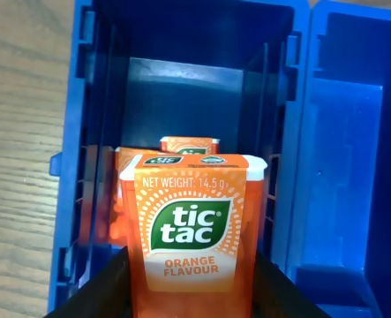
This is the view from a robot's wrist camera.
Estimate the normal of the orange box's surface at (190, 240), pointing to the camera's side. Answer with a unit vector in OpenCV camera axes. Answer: [0.04, 0.19, -0.98]
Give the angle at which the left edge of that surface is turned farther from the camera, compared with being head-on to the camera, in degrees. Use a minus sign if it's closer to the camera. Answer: -1
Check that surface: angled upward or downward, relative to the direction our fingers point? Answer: Up.
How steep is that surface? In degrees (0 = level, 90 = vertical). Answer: 11 degrees.
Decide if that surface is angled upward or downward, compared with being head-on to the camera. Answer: Down.
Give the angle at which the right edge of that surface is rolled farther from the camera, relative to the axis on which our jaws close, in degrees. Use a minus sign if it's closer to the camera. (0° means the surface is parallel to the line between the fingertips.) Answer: 4
